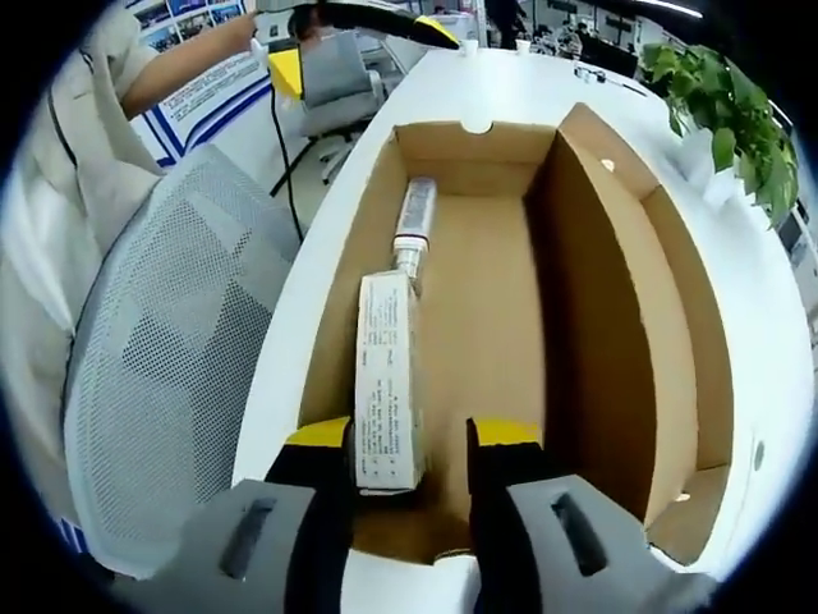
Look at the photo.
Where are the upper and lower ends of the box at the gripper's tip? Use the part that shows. [385, 271] and [388, 494]
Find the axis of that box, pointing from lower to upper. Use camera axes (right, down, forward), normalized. (-0.05, -0.82, 0.57)
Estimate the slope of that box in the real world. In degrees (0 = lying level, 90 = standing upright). 6 deg.
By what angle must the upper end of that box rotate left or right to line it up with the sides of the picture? Turn it 1 deg right.
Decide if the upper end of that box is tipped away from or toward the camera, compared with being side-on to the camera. Away.
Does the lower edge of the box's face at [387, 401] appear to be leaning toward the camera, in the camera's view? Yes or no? Yes.
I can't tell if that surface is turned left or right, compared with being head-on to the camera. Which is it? Left.
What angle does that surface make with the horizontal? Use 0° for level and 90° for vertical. 8 deg.
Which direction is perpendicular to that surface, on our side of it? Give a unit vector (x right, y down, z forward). (-0.11, -0.57, -0.81)
